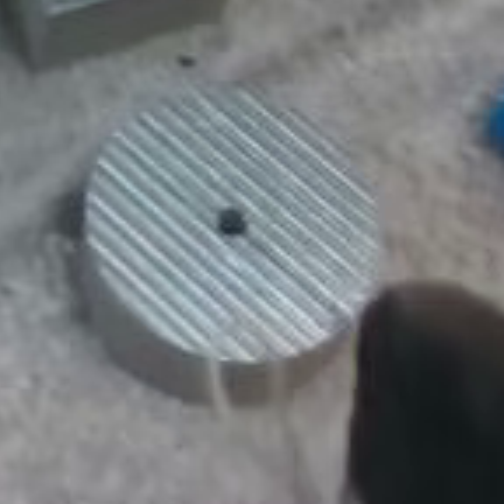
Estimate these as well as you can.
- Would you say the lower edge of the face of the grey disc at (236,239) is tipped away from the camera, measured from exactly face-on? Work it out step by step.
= Normal (right, down, forward): x=0.13, y=-0.30, z=-0.94
Result: no
